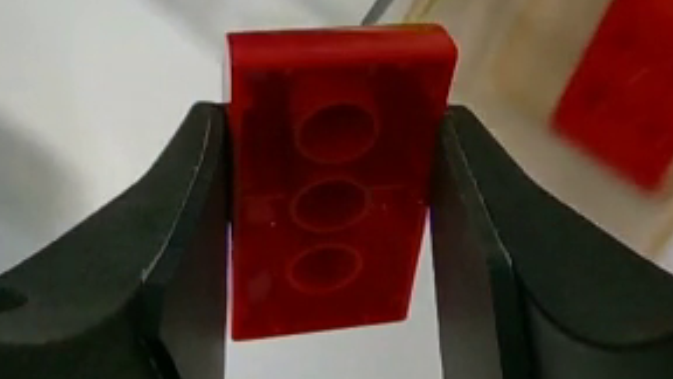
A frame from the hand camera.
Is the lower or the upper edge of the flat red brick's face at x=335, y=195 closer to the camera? upper
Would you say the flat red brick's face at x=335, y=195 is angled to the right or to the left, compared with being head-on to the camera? right
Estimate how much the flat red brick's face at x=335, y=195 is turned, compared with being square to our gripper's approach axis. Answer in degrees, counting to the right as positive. 12
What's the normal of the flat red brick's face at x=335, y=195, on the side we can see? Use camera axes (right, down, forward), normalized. [0.20, 0.66, -0.72]
